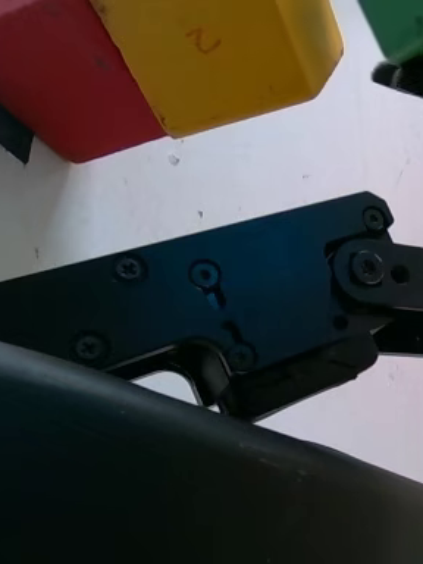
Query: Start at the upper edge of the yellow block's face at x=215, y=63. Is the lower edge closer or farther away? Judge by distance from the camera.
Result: farther away
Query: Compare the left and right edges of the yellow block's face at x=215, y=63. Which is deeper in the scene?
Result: the left edge
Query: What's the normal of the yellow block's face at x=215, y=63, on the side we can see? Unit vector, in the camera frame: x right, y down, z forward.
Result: (-0.29, 0.70, -0.65)
